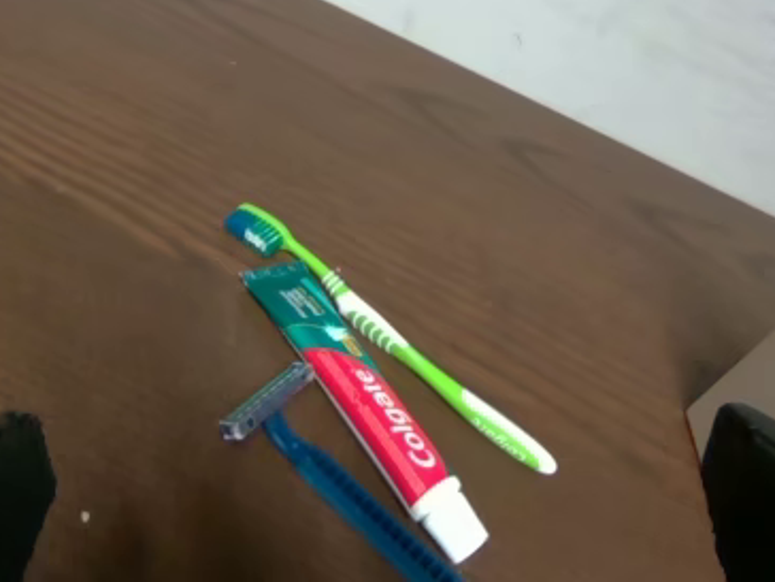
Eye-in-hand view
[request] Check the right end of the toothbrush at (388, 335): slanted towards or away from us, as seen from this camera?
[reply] Towards
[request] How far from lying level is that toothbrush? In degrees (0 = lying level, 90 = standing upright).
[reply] 0°
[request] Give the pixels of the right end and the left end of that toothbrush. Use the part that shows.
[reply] (550, 477) and (239, 204)
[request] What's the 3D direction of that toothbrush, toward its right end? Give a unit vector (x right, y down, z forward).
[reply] [0.75, 0.63, -0.21]
